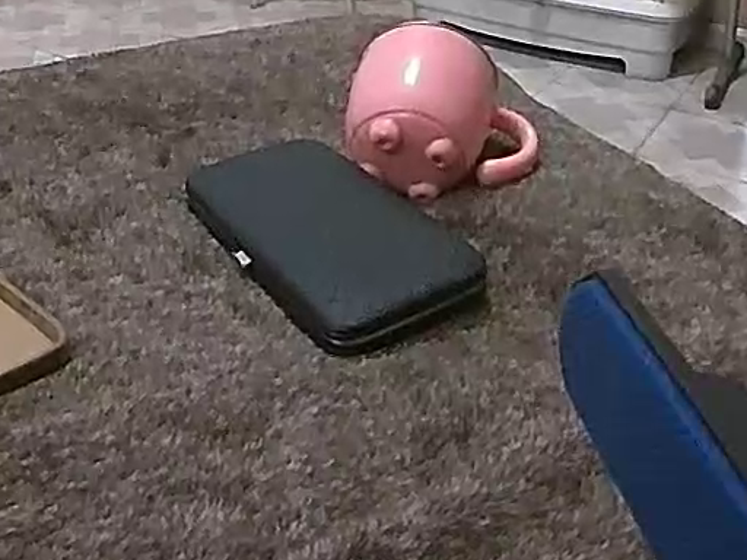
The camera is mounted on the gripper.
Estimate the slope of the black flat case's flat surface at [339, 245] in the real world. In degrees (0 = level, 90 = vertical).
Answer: 6 degrees.
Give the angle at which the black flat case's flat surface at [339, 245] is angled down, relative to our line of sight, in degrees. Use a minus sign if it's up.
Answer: -55
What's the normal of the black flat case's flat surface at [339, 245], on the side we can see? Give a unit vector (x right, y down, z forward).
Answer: [0.00, -0.80, -0.60]
